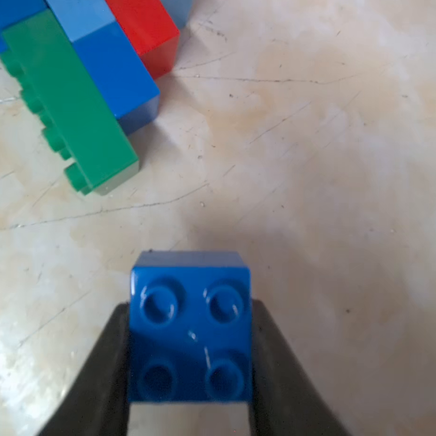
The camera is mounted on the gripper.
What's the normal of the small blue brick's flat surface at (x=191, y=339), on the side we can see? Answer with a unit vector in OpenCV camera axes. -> (0.12, 0.05, -0.99)
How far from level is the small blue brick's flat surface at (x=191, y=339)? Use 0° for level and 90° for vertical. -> 9°
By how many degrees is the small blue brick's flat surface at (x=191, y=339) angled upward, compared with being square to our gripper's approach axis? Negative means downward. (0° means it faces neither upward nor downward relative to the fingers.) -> 35
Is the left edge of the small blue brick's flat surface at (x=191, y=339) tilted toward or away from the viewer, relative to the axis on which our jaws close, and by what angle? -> 1° toward
